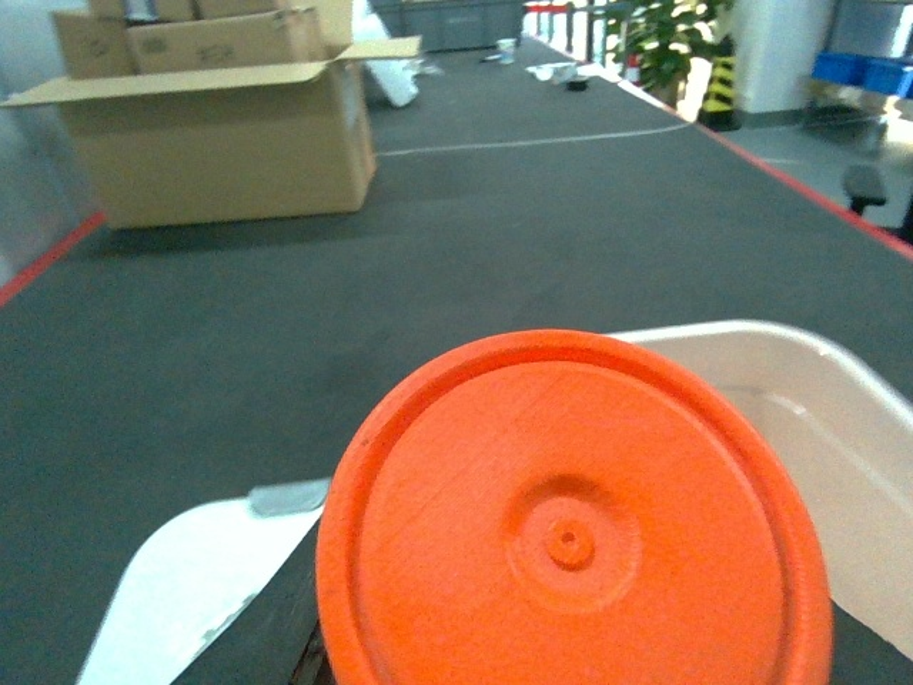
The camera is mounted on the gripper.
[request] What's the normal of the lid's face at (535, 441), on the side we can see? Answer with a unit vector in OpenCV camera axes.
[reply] x=-0.03, y=-0.19, z=-0.98
